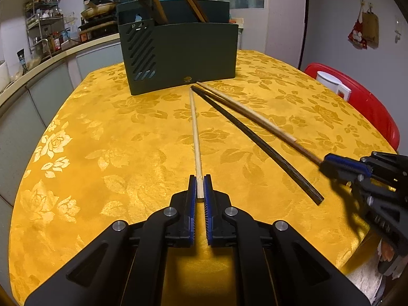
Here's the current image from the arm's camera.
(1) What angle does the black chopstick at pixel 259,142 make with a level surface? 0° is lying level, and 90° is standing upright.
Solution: 1°.
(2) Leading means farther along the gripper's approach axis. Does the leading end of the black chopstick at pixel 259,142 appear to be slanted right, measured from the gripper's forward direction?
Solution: No.
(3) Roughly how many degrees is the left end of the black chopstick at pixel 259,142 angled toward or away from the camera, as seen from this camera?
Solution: Away from the camera by 36°.
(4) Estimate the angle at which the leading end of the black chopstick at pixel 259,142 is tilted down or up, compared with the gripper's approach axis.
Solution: Up by 25°.
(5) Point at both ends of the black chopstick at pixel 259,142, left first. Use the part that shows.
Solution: 191,87 and 321,202
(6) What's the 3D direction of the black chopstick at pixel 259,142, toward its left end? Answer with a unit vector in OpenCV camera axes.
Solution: (-0.50, -0.63, 0.60)
